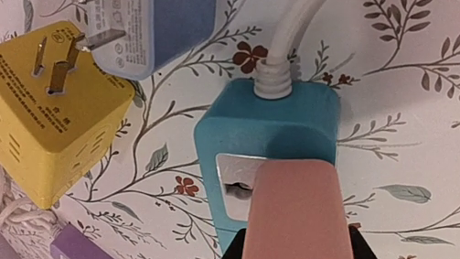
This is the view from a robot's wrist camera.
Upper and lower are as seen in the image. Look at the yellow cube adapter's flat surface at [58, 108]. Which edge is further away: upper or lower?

upper

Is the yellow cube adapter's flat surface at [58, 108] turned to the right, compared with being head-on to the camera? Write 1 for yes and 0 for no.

1

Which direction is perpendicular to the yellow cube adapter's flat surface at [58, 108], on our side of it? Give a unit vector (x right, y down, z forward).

(0.54, -0.58, -0.62)

